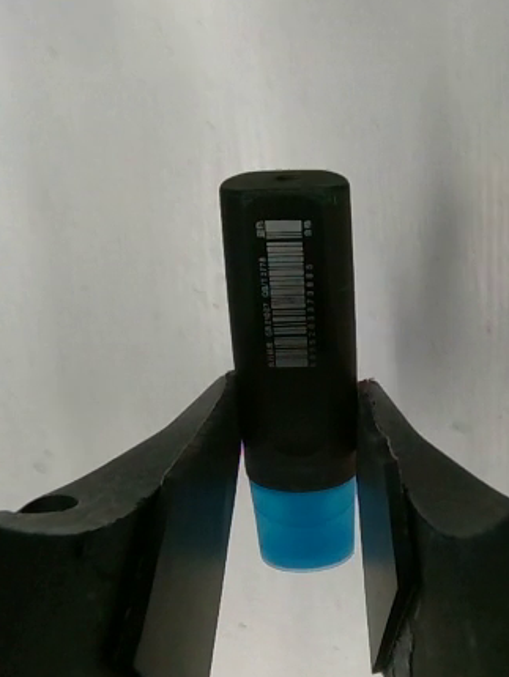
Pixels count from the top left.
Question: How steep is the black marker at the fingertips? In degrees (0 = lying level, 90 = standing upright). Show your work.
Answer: Ends: upper (282, 172); lower (309, 568)
Axis, lower to upper (right, down, forward): (-0.09, -0.86, -0.50)
Up: (-0.28, 0.19, -0.94)
Result: 19 deg

